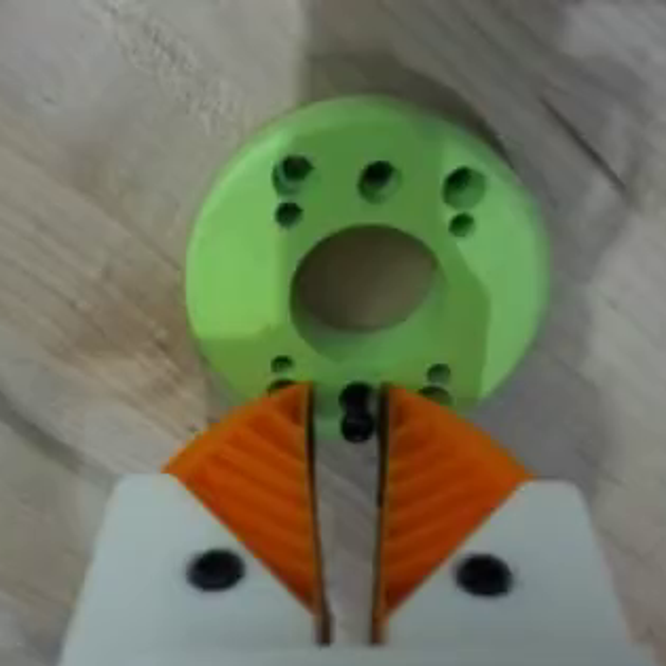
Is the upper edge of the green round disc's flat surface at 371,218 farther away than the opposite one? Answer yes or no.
No
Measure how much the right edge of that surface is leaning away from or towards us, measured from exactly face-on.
4 deg away
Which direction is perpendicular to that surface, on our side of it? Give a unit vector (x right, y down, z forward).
(0.02, 0.46, -0.89)
